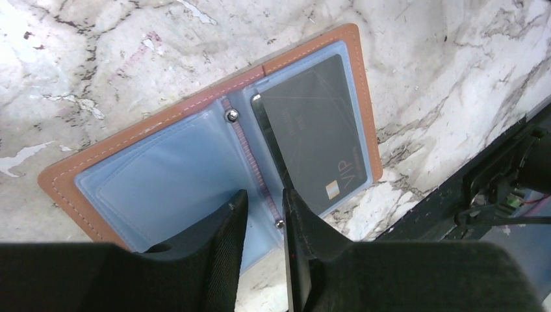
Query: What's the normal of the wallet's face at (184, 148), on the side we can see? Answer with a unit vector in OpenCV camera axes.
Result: [0.45, 0.28, -0.85]
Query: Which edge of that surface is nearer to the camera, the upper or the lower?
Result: the upper edge
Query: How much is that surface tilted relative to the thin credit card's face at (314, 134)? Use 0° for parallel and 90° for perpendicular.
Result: 2 degrees
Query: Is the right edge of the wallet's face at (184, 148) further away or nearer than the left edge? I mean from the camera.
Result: further away
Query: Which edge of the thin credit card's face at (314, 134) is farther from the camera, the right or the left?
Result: the right edge
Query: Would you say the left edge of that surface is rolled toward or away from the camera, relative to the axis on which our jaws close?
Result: toward the camera
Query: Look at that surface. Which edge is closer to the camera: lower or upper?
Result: the upper edge
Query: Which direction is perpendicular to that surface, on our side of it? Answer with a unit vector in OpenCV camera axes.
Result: [0.47, 0.29, -0.84]
